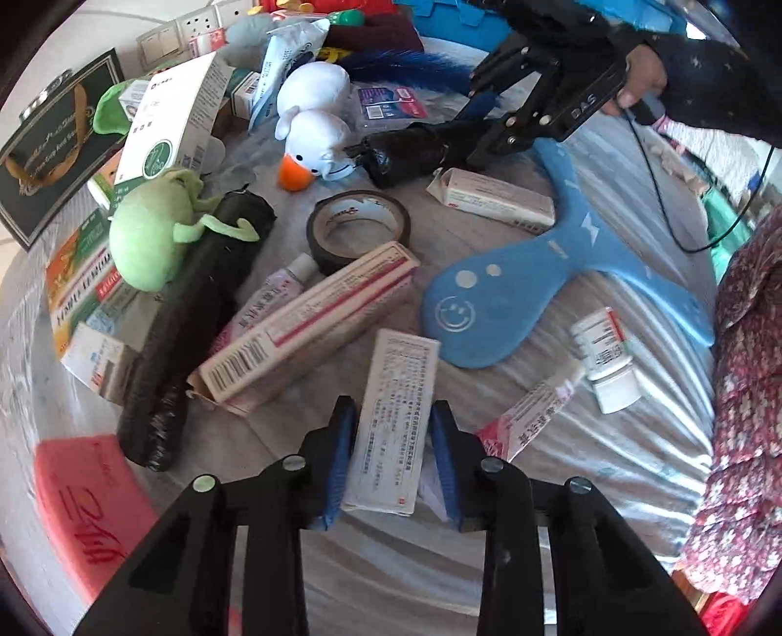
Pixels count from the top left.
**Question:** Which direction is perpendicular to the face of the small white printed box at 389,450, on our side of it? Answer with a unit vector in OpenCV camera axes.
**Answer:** x=0.09, y=-0.52, z=-0.85

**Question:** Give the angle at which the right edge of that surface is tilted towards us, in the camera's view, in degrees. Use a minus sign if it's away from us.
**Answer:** -5

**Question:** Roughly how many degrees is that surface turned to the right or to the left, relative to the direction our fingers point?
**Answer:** Right by 6°

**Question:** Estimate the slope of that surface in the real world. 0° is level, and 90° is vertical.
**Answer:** 6°

